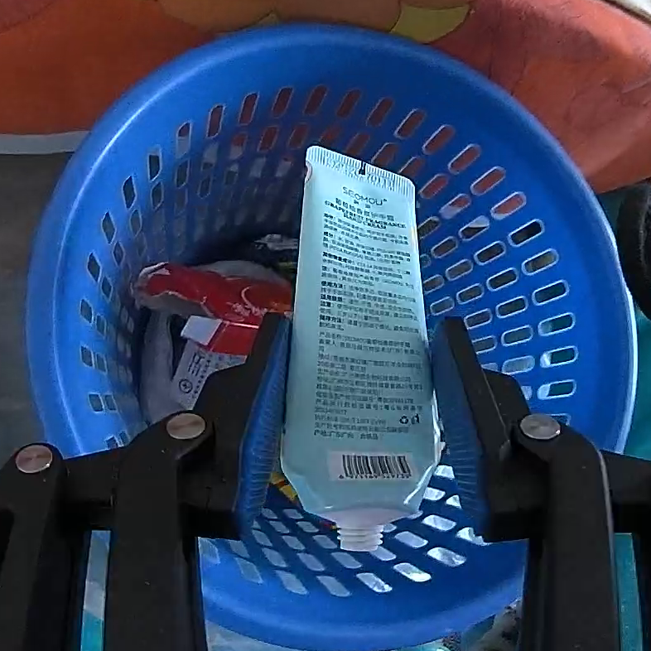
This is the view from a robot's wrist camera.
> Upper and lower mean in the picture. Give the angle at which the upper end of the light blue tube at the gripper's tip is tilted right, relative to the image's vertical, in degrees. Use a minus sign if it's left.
0
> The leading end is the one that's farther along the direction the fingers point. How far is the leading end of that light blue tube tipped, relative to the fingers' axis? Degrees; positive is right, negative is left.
0
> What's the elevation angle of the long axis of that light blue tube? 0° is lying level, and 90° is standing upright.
20°
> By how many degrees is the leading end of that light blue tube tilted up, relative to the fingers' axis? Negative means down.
33
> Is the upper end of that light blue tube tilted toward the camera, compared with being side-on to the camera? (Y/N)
N
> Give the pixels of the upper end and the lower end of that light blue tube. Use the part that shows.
(x=360, y=146) and (x=361, y=551)
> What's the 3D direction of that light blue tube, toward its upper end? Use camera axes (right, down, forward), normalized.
x=0.04, y=-0.89, z=0.46
